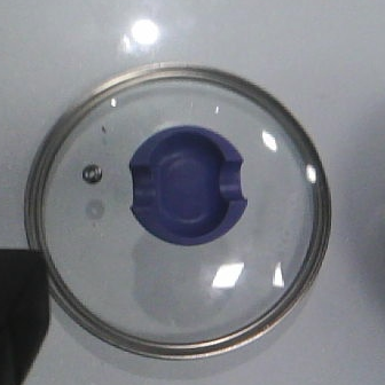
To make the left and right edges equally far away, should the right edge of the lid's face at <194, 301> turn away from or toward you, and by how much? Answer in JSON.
{"turn": "toward", "degrees": 5}
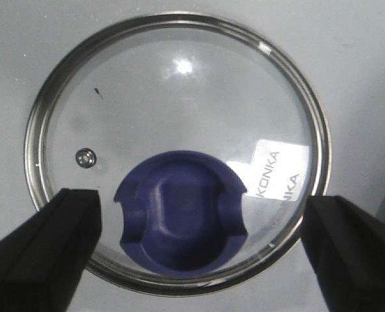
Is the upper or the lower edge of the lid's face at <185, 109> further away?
the lower edge
